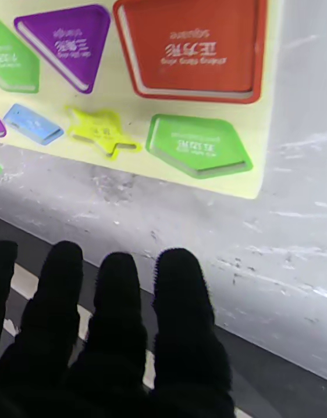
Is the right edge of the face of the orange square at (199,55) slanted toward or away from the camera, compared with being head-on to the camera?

toward

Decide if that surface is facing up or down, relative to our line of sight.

down

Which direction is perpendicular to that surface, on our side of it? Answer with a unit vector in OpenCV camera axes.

(-0.37, 0.81, -0.45)

